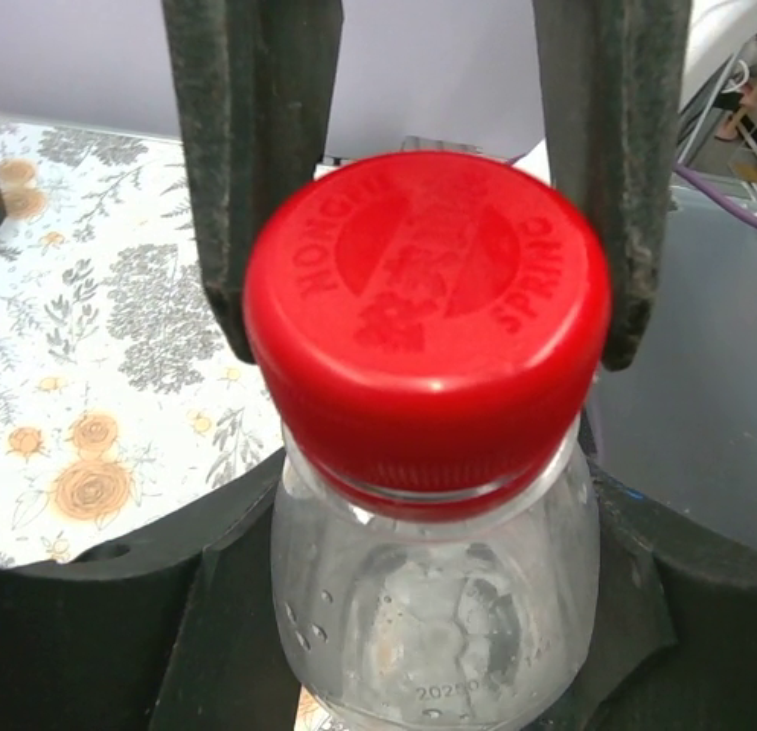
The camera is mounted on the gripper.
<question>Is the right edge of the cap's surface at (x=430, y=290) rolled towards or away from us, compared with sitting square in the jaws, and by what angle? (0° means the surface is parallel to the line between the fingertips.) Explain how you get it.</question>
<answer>Normal (right, down, forward): x=-0.07, y=-0.52, z=-0.85
Line between the fingertips: x=0.99, y=0.00, z=-0.11
Result: away by 1 degree</answer>
